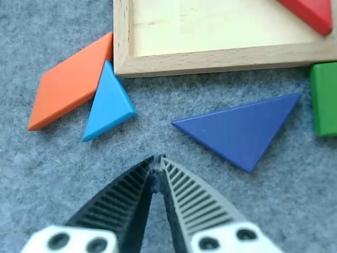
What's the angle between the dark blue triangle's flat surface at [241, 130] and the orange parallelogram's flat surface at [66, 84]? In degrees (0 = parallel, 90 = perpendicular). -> 0 deg
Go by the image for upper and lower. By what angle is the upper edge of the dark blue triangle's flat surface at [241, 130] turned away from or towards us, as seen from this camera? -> 3 deg away from us
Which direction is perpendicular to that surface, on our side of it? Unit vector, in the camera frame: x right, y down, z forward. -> [-0.17, -0.07, -0.98]
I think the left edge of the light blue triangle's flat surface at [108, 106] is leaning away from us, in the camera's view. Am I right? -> yes
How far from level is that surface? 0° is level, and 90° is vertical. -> 1 deg
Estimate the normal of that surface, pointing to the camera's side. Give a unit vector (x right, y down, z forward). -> [-0.17, -0.06, -0.98]
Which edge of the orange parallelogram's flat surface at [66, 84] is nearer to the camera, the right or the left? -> the right edge
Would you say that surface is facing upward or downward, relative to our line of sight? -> upward
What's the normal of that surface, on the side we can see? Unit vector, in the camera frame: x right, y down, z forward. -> [-0.18, -0.07, -0.98]
